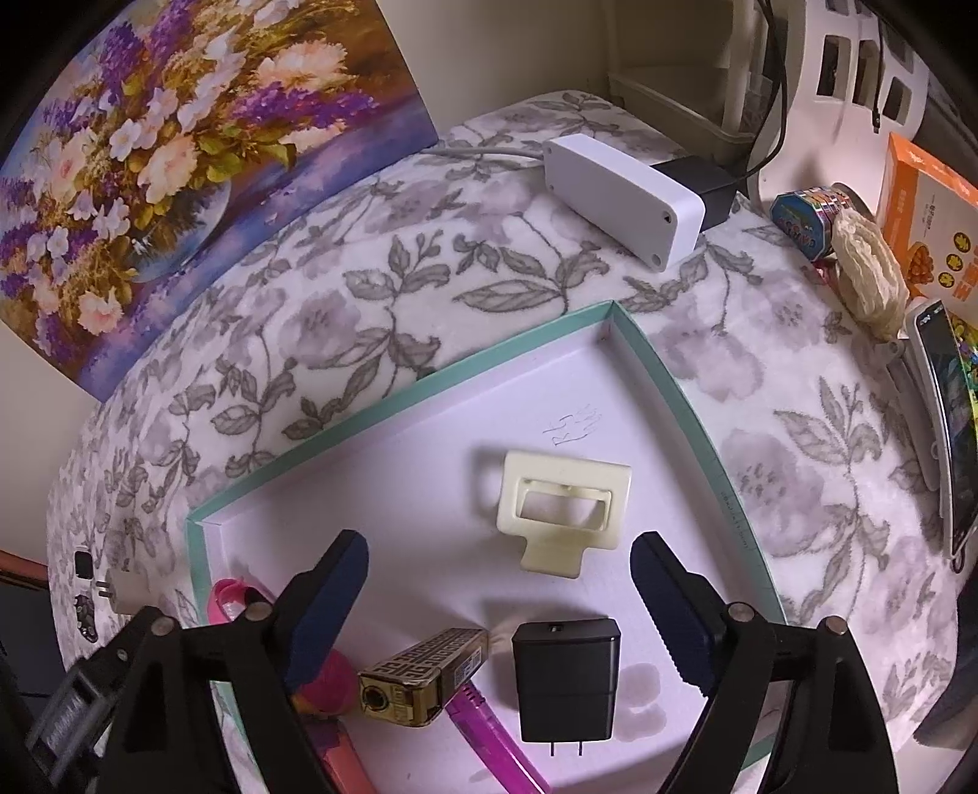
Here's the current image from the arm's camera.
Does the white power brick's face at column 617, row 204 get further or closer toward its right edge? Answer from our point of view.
closer
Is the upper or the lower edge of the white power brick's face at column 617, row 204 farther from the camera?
lower
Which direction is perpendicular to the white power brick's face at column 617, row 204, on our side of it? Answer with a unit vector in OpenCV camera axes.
x=-0.83, y=0.53, z=-0.16
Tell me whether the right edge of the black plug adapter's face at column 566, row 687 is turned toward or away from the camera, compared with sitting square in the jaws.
toward
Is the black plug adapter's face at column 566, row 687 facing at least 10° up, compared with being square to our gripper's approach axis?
yes
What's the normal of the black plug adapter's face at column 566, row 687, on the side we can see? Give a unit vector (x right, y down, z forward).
x=-0.20, y=-0.32, z=-0.93
